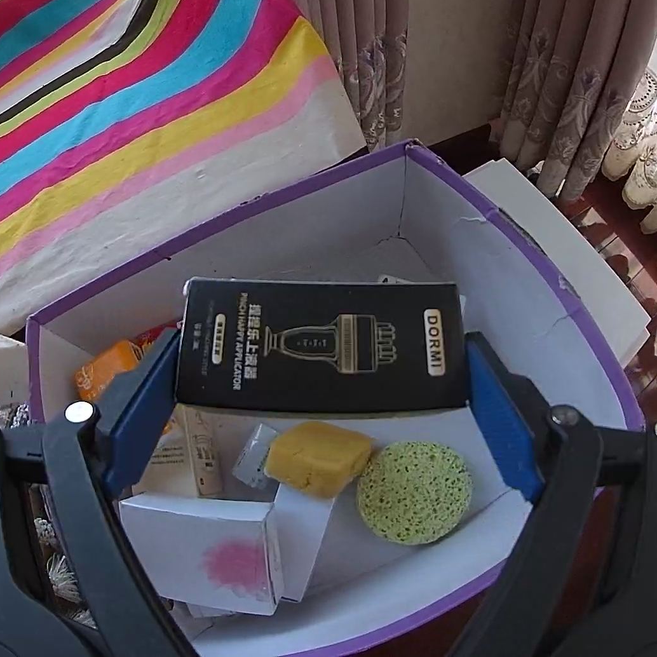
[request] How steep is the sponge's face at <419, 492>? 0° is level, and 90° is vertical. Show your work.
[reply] Normal (right, down, forward): (-0.08, -0.33, -0.94)
Up: (-0.09, -0.35, -0.93)
Result: 1°
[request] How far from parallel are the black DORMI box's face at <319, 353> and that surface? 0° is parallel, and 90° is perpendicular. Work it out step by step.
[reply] Normal (right, down, forward): (0.02, -0.28, -0.96)
Other normal: (-0.08, -0.33, -0.94)
Result: 7°
